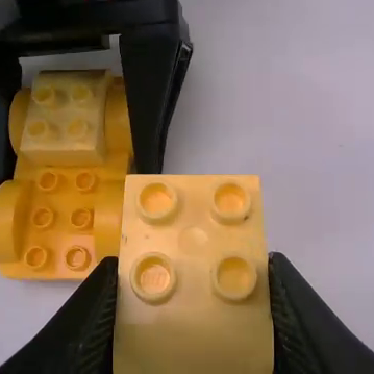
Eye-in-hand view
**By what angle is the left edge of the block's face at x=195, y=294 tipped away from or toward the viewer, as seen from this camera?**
1 degree toward

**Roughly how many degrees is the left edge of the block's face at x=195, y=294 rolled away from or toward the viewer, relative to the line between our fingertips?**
2 degrees toward

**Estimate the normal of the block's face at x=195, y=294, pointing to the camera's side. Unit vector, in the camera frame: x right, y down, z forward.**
x=0.01, y=-0.26, z=-0.96

